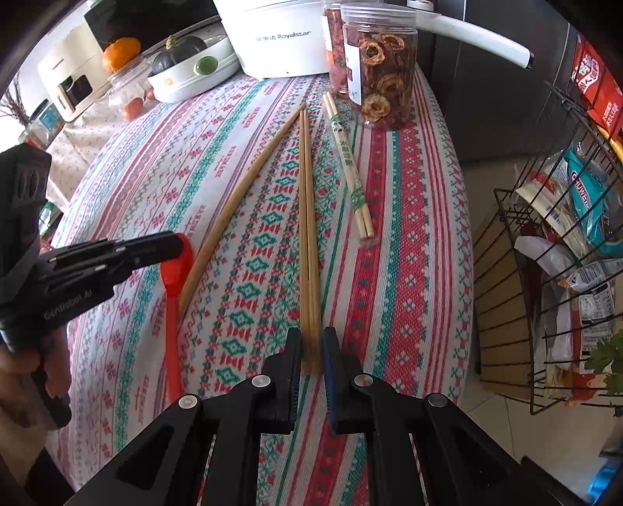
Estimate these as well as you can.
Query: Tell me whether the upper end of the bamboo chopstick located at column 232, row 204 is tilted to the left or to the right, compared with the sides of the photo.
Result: right
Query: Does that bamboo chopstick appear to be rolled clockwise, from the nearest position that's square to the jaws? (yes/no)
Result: yes
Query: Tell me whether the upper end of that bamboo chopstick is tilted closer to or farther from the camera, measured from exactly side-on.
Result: farther
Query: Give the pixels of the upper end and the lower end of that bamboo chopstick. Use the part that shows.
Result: column 305, row 102 and column 176, row 316
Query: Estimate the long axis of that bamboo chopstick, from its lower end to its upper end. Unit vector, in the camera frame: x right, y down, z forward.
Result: [0.36, -0.87, 0.35]
